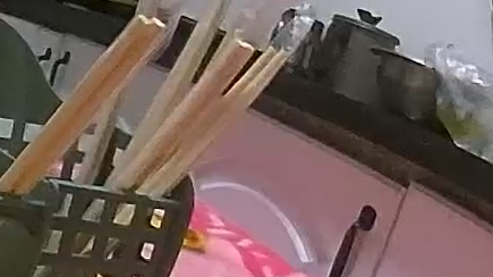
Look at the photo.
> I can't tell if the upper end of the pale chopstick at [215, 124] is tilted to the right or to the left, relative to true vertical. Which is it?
Right.
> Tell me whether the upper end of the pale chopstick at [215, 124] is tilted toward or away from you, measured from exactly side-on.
Away.
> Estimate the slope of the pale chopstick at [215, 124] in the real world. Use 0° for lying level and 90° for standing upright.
61 deg.
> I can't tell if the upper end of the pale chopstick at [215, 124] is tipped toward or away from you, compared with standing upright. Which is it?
Away.
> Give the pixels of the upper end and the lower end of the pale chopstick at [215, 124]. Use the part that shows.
[283, 48] and [145, 199]
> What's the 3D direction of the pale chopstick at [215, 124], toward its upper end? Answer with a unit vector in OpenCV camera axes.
(0.69, -0.71, 0.17)
